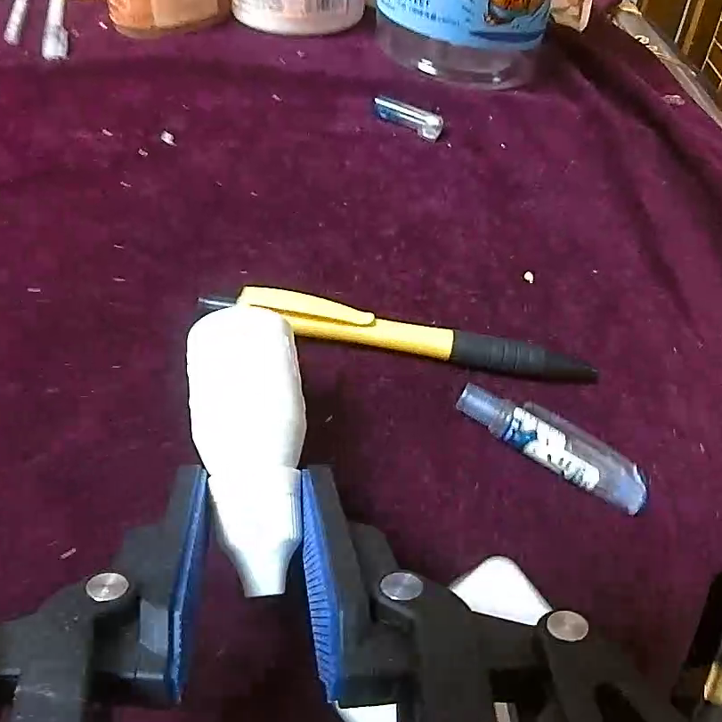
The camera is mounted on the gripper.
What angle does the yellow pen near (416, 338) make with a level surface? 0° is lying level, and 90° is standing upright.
1 degree
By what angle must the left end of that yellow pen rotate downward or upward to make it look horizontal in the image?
Turn it downward by 12 degrees
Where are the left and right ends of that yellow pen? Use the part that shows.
(233, 301) and (596, 378)
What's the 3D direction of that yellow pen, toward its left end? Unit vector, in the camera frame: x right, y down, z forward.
x=-0.98, y=-0.21, z=-0.03
